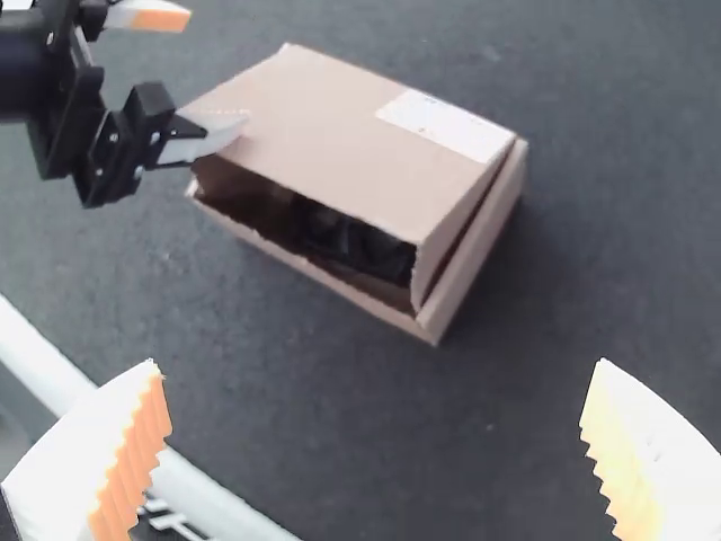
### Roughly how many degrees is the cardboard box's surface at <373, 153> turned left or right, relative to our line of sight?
Right by 4 deg

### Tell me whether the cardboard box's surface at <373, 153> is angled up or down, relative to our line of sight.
Up

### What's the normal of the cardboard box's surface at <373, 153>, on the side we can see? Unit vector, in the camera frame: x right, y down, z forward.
[0.04, -0.60, -0.80]

